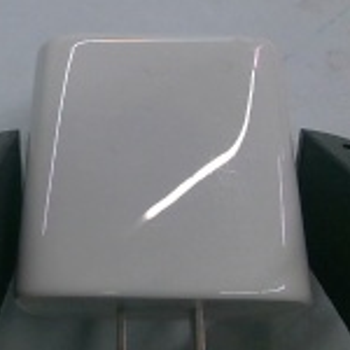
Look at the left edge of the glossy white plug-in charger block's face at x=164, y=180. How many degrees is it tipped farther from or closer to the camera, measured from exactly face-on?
closer by 5 deg
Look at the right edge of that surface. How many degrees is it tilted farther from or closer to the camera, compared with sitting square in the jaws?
0 deg
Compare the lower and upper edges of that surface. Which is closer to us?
lower
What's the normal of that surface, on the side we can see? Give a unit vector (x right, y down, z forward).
(0.10, -0.38, -0.92)
